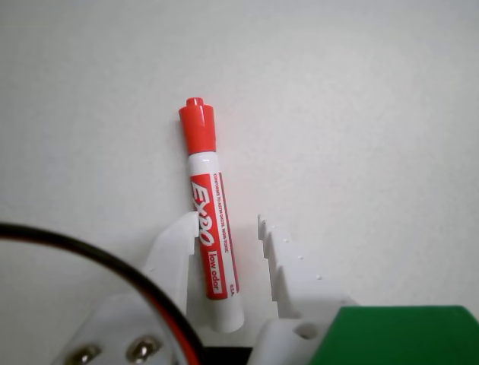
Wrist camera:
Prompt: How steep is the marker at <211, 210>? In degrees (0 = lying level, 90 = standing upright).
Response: 1 degree

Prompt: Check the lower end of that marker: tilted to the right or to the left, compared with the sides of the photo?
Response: to the right

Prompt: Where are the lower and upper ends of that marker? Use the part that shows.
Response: <228, 332> and <194, 98>

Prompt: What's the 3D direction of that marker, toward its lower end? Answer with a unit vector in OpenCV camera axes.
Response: [0.14, 0.99, 0.01]

